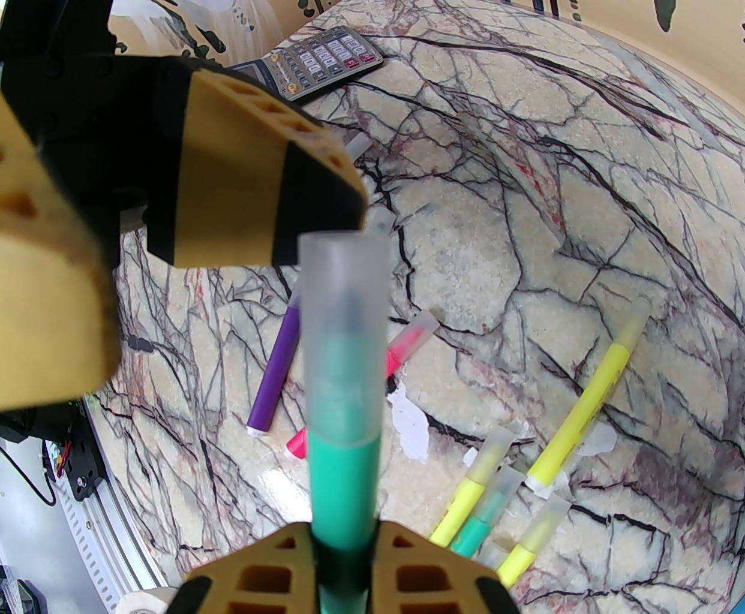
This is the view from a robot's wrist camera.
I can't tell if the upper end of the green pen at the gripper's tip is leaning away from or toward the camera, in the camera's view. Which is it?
toward
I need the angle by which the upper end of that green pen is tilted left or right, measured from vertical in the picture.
0°
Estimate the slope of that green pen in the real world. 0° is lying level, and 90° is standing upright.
34°
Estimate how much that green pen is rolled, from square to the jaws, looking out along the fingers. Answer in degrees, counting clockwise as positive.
1
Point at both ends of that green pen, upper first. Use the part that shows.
x=345, y=232 and x=344, y=613
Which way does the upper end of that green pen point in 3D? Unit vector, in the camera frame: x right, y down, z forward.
(0.02, -0.97, -0.26)
